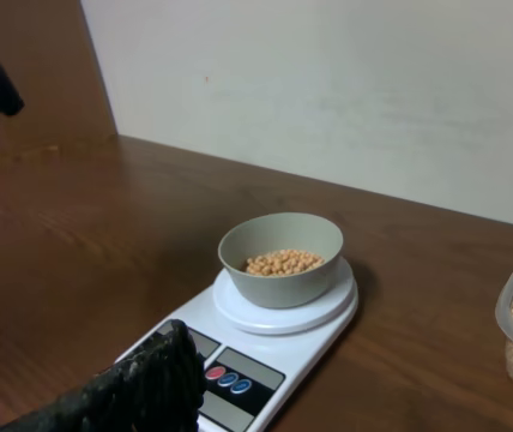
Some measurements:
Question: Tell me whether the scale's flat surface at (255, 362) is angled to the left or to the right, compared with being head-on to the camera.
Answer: to the left

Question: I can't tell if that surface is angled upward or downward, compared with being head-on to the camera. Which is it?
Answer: upward

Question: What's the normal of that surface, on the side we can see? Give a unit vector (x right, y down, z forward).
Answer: (-0.16, -0.85, -0.50)

